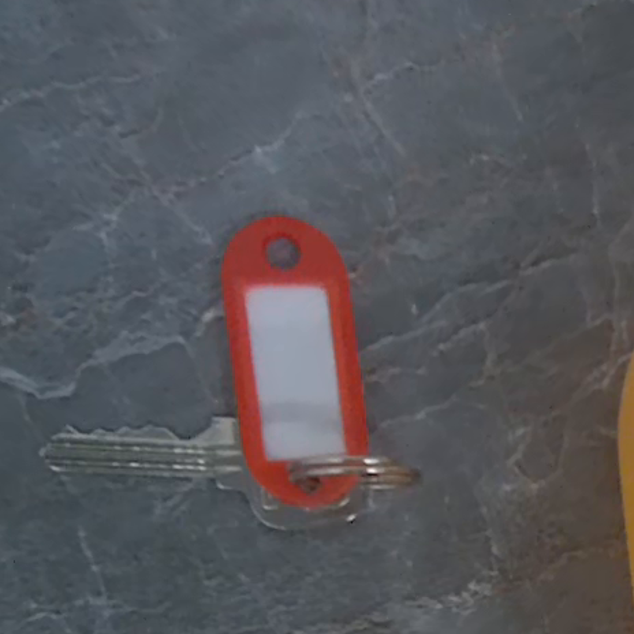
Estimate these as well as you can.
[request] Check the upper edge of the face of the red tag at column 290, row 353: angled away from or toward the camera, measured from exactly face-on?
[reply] Away.
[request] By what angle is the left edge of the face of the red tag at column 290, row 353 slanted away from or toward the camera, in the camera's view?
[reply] Away by 4°.
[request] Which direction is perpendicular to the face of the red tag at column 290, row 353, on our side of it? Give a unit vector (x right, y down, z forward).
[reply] x=-0.05, y=-0.33, z=-0.94
